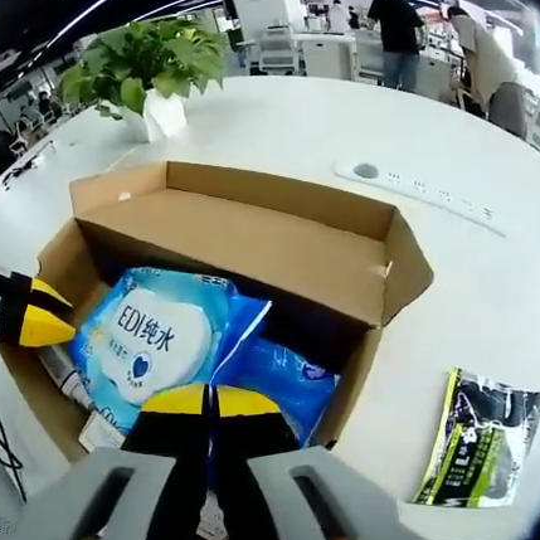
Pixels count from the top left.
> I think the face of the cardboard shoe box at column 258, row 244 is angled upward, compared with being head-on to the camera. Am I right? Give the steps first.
Normal (right, down, forward): [0.14, -0.87, -0.47]
Result: yes
